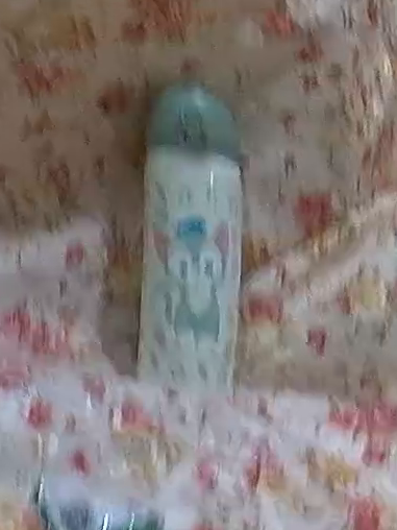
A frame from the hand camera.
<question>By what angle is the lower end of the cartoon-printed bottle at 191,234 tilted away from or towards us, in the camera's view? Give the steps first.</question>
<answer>Ends: lower 180,386; upper 189,84
Axis, upper to lower (right, down, forward): [-0.12, 0.99, -0.08]
Result: Towards us by 7°.</answer>
